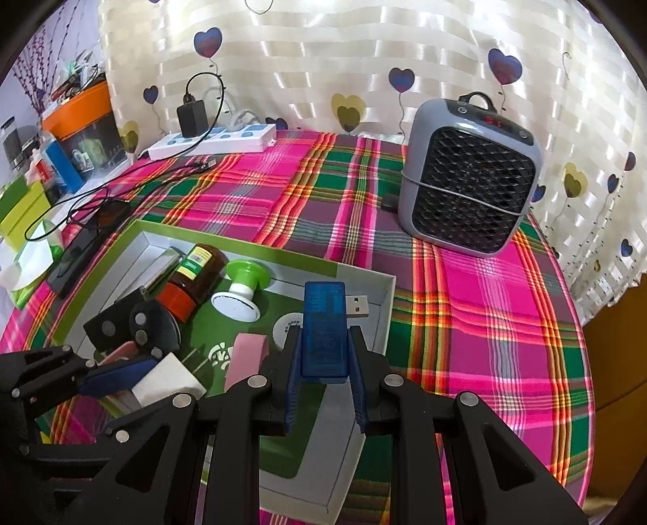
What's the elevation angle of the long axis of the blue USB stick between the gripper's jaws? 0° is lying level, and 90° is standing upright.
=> 2 degrees
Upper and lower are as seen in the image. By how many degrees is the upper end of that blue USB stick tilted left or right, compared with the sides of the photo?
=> 0 degrees
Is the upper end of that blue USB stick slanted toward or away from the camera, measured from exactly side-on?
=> Away
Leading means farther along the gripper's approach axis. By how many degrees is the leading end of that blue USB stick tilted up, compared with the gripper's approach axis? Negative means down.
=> 38
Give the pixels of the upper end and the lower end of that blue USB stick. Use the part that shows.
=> (323, 281) and (323, 383)
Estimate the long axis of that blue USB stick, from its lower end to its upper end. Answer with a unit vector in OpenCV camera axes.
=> [0.00, -0.77, 0.63]
